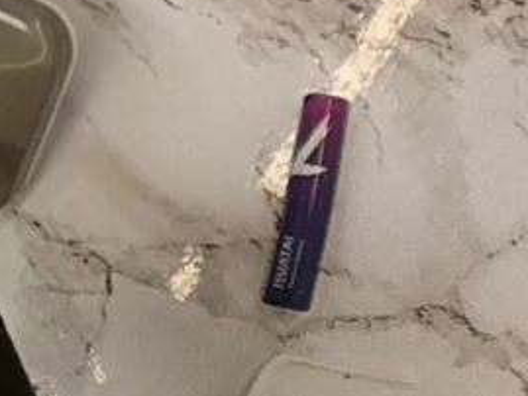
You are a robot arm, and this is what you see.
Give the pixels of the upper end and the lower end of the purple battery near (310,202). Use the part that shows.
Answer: (327,95) and (286,309)
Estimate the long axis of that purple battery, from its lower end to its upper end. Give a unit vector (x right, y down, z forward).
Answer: x=0.17, y=-0.98, z=0.02
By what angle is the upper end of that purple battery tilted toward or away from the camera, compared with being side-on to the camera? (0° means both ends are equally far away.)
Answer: Away by 2°
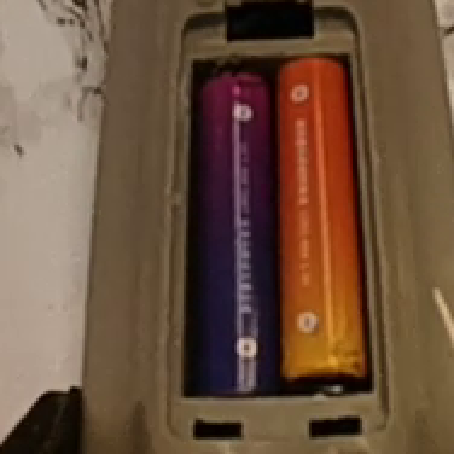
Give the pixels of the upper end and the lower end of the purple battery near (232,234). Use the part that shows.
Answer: (231,73) and (234,395)
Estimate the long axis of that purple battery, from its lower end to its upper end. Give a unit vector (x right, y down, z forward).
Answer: x=0.00, y=-0.93, z=0.36
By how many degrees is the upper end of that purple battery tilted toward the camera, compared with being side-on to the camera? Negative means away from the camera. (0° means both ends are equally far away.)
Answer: -22
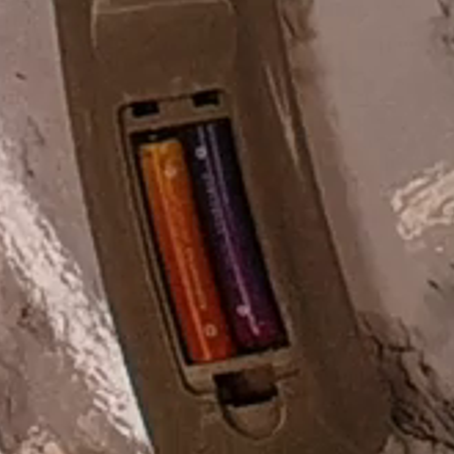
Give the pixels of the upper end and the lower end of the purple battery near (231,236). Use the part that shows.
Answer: (203,122) and (264,349)
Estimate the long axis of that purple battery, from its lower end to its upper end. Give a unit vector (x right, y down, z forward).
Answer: x=-0.22, y=-0.97, z=0.02
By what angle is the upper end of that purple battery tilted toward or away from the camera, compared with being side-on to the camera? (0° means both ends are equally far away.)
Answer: Away by 1°
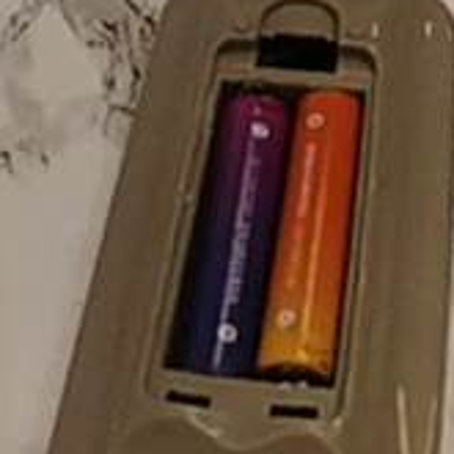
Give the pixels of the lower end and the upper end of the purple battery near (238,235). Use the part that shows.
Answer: (211,375) and (264,95)
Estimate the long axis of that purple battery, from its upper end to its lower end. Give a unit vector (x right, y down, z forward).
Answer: x=-0.17, y=0.87, z=-0.46
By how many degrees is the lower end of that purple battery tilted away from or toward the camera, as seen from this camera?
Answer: Toward by 28°
